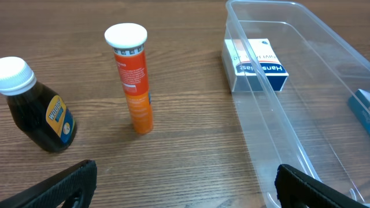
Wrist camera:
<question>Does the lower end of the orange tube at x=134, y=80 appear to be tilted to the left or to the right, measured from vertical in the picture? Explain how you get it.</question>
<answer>Ends: lower x=145, y=133; upper x=123, y=23
Result: Right</answer>
